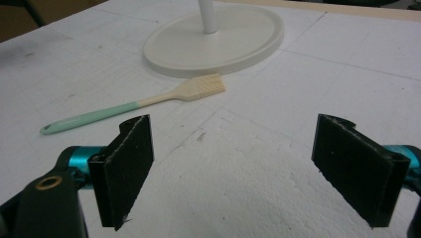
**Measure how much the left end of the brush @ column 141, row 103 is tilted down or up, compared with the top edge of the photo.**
15° down

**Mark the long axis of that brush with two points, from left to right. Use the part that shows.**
column 39, row 131 and column 223, row 81

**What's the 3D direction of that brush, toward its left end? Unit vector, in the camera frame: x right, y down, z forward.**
[-0.96, 0.27, -0.05]

